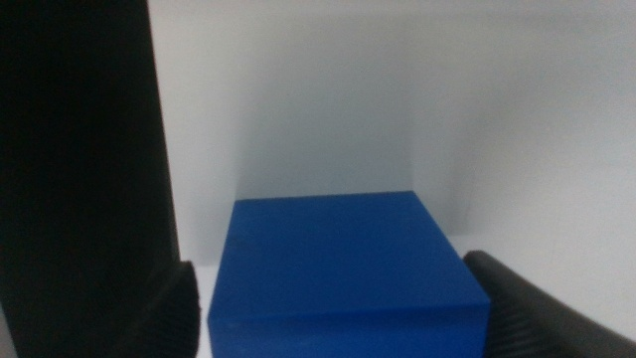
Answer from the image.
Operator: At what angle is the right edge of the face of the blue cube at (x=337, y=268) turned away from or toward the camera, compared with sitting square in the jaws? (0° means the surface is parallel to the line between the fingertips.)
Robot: away by 2°
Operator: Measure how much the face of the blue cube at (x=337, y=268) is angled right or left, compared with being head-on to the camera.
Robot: right by 2°
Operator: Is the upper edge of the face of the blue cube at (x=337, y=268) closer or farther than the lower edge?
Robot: farther
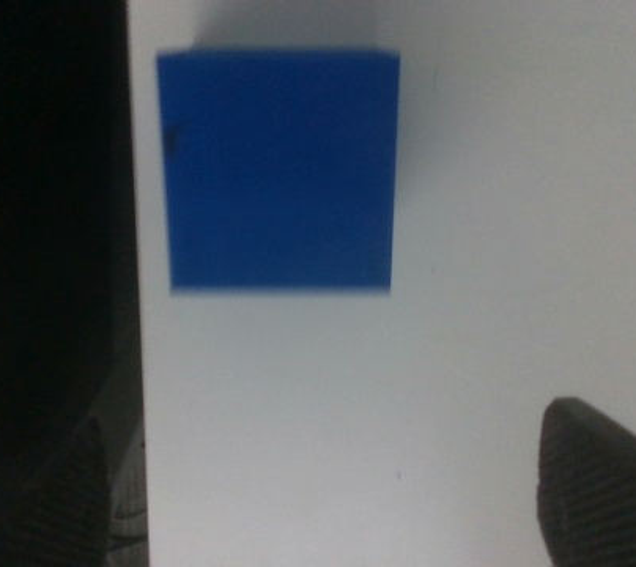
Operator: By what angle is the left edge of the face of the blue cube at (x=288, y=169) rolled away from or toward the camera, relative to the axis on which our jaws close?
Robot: away by 1°
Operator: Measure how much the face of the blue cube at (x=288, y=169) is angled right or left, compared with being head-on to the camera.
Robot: left by 2°
